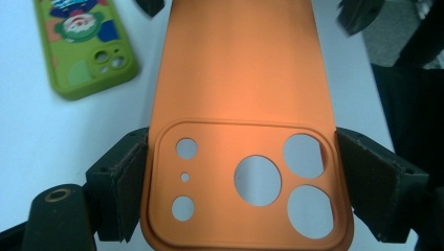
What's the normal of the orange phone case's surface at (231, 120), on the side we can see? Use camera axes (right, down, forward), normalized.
(0.05, -0.36, -0.93)
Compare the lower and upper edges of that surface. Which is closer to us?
The lower edge
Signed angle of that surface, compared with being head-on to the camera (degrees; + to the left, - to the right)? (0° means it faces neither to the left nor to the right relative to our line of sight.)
-5
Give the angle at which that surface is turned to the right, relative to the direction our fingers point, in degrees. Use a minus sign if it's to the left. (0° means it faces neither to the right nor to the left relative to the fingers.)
3
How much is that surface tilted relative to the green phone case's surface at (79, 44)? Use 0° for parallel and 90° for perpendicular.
3°
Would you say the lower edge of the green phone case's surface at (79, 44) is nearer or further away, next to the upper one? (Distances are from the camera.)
Nearer
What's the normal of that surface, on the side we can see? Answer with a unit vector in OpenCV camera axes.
(0.01, -0.40, -0.92)
